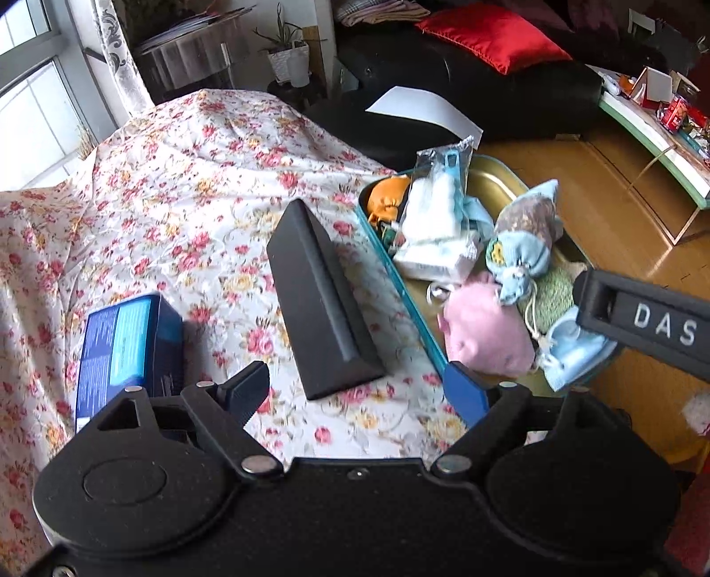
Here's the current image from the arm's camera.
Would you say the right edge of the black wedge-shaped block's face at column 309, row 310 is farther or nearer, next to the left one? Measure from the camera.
Nearer.
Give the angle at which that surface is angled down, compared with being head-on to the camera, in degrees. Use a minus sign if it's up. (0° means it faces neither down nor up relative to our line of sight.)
-6
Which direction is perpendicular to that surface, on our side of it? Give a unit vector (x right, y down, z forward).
(-0.78, -0.09, -0.62)
